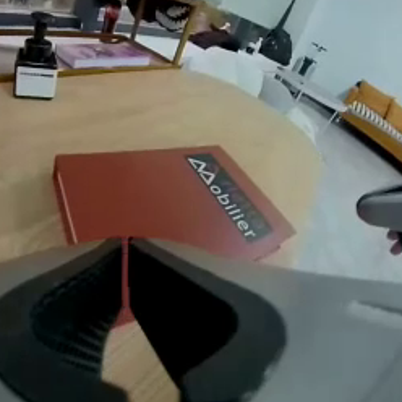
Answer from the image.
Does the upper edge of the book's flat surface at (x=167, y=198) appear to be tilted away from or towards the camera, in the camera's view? Away.
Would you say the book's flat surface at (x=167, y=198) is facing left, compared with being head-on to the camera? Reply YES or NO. NO
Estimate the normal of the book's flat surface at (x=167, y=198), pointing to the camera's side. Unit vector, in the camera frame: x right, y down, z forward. [0.47, -0.60, -0.65]
